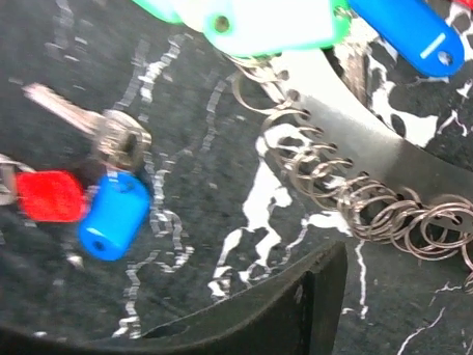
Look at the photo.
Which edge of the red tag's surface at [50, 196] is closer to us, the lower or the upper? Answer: The upper edge
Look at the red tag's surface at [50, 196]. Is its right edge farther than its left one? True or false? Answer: False
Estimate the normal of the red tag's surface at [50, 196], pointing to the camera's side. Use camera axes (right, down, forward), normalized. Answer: x=-0.70, y=0.28, z=-0.66
